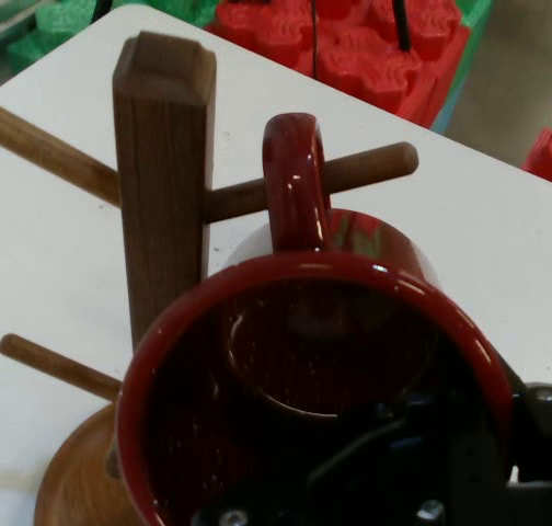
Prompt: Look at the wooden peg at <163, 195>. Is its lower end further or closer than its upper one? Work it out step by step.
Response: Ends: lower <156, 347>; upper <169, 35>
Axis, upper to lower (right, down, forward): (-0.16, 0.60, 0.79)
Result: Further

